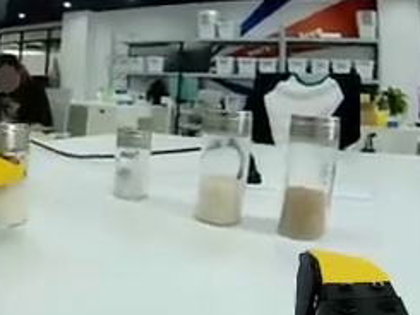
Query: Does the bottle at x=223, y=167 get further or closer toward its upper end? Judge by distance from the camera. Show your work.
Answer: Ends: upper x=228, y=110; lower x=216, y=224
Axis, lower to upper (right, down, forward): x=0.08, y=-0.99, z=-0.12
Result: closer
